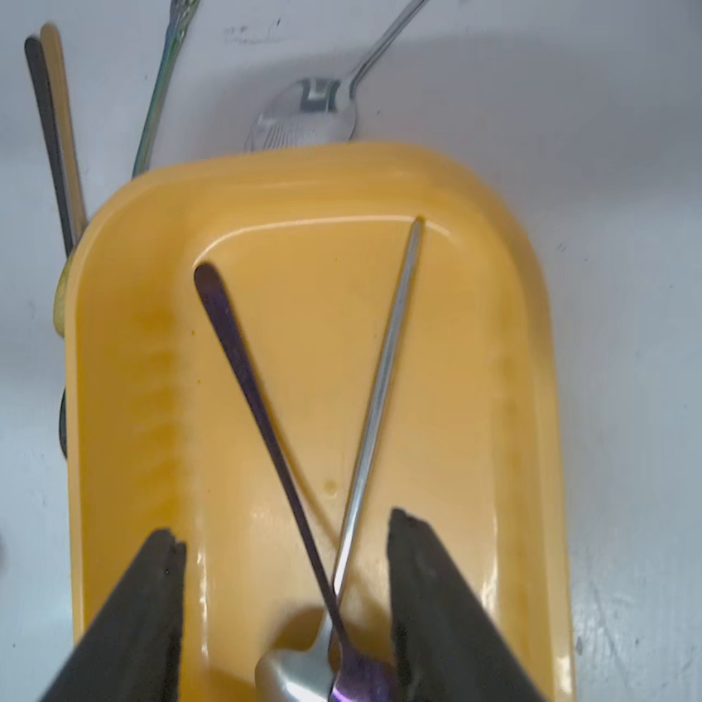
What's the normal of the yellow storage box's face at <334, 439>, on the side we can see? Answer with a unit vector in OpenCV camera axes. [-0.20, 0.15, -0.97]
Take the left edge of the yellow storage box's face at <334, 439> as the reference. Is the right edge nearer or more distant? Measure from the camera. nearer
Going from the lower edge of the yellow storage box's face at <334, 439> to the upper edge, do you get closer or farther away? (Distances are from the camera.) closer
